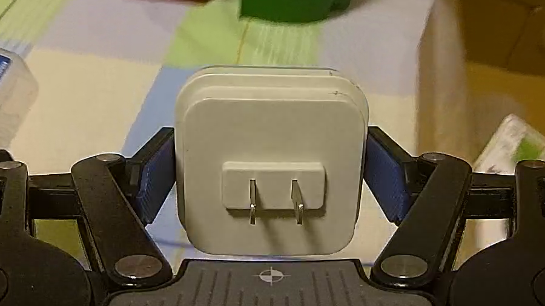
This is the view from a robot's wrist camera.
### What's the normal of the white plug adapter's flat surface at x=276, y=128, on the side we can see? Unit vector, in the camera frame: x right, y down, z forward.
(0.05, 0.37, -0.93)

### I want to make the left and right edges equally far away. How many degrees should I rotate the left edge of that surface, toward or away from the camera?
turn it 3° away from the camera

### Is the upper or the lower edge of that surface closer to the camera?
upper

